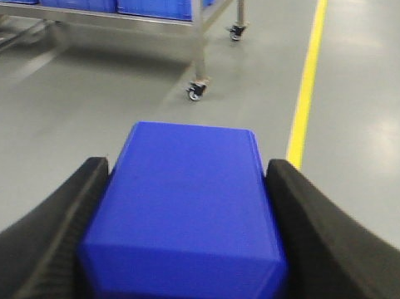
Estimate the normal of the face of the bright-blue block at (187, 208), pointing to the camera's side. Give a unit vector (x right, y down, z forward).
x=0.04, y=-0.86, z=-0.51
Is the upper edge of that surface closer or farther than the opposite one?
farther
